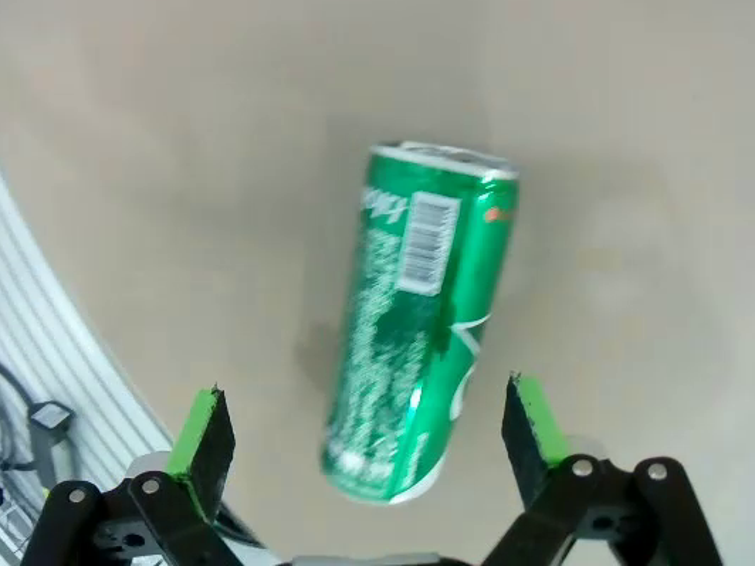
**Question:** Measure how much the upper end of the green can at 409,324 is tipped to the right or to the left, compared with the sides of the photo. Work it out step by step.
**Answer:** Ends: upper 440,145; lower 373,502
Result: right by 11°

